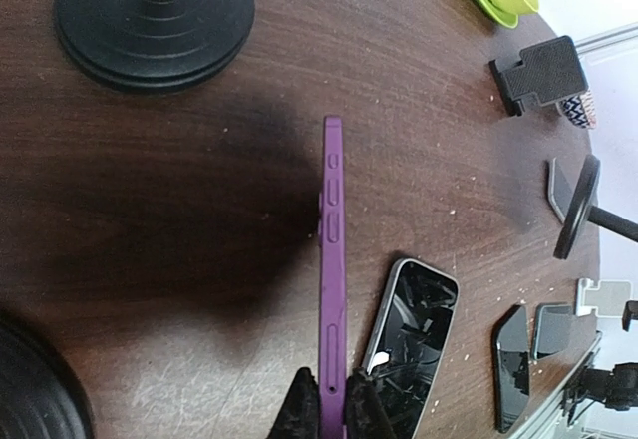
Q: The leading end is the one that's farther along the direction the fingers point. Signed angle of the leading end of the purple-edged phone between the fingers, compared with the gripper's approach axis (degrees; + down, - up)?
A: -34
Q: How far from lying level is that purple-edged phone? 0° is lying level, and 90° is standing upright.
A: 22°
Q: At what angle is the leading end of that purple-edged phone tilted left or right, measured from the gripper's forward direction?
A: 0°
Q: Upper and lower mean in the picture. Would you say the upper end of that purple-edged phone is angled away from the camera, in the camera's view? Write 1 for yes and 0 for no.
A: 1
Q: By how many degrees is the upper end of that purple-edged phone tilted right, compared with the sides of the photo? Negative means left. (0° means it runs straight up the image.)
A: 0
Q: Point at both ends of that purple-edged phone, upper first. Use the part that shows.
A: (333,117) and (331,438)
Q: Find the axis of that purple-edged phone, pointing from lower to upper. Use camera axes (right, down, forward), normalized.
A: x=0.02, y=-0.86, z=0.51
